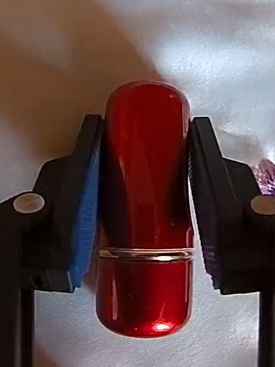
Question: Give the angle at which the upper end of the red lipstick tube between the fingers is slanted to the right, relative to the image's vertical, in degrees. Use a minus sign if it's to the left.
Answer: 0

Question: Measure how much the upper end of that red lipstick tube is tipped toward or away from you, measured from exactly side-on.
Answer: 1 degree away from me

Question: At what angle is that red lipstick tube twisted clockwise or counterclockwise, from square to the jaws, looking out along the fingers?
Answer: 0 degrees

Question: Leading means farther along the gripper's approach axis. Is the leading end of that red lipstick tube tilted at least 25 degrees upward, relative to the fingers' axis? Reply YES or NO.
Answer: YES

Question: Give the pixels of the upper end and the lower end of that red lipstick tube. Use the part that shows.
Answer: (144, 82) and (142, 337)

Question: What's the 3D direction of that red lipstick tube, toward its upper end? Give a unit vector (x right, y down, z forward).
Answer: [0.01, -1.00, 0.09]

